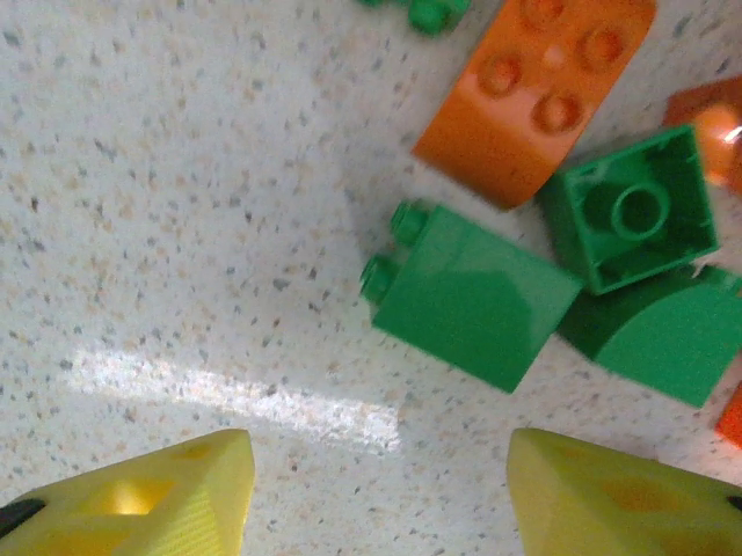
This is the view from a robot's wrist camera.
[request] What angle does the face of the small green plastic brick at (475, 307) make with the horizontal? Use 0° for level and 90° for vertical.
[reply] 2°
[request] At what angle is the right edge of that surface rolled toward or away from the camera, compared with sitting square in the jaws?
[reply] 0°
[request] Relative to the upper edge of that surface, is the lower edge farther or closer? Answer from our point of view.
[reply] Farther
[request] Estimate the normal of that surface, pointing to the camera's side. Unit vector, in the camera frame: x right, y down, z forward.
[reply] x=-0.02, y=0.22, z=-0.97
